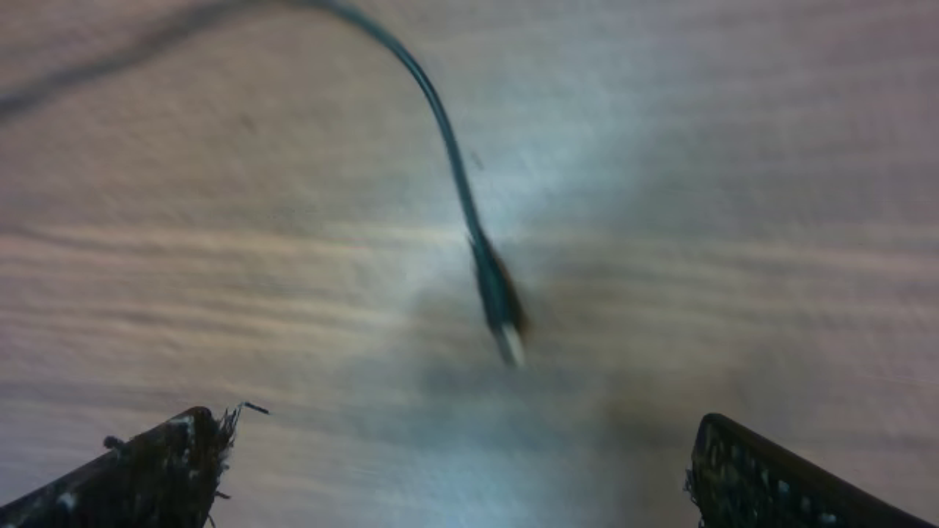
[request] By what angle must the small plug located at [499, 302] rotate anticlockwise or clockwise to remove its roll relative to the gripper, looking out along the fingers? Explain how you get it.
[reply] Ends: upper [480, 240]; lower [517, 366]
Axis, lower to upper (right, down, forward): [-0.28, -0.96, -0.02]
Fingers: [0.00, -0.42, 0.91]
Result: turn it 18 degrees clockwise
